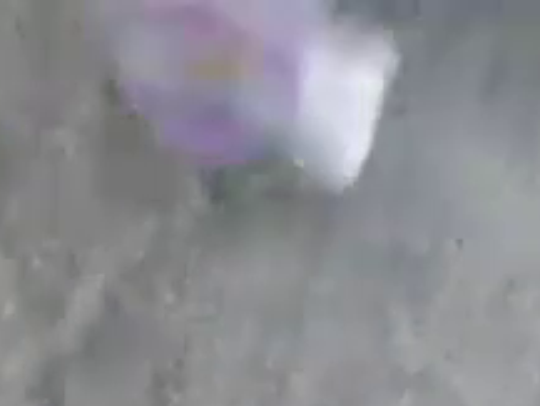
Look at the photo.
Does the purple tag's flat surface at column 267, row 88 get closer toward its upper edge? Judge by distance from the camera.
Nope
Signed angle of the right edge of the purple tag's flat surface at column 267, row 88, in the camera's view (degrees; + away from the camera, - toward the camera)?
-6
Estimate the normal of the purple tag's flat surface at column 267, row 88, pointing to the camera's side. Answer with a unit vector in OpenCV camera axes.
(-0.10, -0.20, -0.97)
